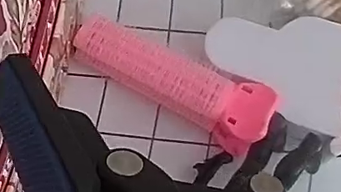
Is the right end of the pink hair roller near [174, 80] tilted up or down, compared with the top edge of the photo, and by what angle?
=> 28° down.
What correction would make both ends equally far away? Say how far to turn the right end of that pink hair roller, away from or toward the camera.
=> Turn it 6° away from the camera.
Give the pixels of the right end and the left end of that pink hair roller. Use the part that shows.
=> [268, 129] and [78, 30]
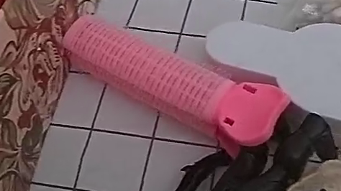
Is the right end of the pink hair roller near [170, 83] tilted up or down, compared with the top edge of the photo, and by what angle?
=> 27° down.
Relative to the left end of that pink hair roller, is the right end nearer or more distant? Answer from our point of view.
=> Nearer.
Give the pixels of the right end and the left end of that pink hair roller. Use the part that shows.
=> [275, 135] and [67, 31]
